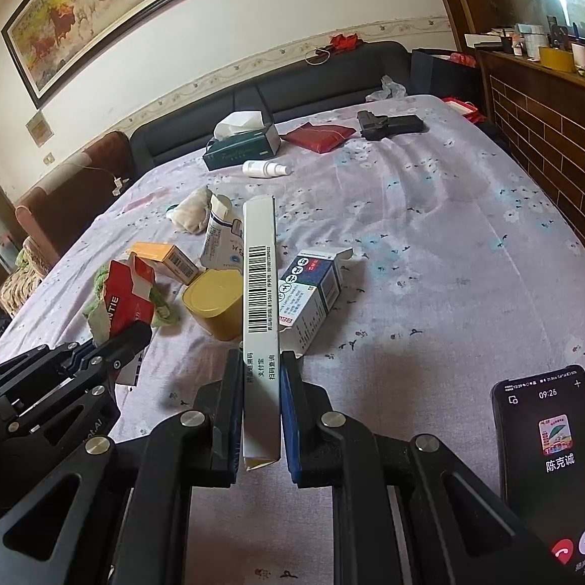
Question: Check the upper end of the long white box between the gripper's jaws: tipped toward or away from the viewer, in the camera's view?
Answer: Away

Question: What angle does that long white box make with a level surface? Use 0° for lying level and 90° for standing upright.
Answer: 29°

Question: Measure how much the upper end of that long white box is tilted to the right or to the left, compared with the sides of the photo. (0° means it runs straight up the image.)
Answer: Left by 1°

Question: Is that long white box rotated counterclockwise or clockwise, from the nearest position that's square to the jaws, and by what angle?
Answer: CCW by 1°

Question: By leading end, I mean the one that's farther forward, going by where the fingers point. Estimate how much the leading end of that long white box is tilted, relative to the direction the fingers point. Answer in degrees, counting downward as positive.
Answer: -58

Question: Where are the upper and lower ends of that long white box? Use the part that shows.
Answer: (258,195) and (263,470)

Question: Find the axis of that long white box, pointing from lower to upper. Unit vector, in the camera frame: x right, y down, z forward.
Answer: (-0.05, -0.97, 0.26)

